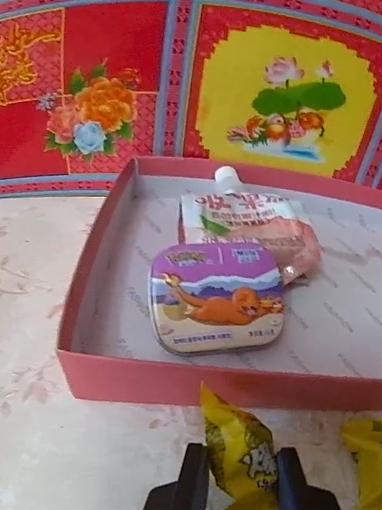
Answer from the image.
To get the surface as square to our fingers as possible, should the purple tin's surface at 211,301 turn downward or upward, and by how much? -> Turn it down by 15 deg
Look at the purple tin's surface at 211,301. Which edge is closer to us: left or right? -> Left
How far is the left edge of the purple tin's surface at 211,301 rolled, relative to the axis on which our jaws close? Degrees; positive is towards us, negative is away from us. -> 14
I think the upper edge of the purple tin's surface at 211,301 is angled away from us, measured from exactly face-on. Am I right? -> Yes
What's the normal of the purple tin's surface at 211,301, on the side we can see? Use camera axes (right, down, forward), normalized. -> (0.13, -0.27, -0.95)
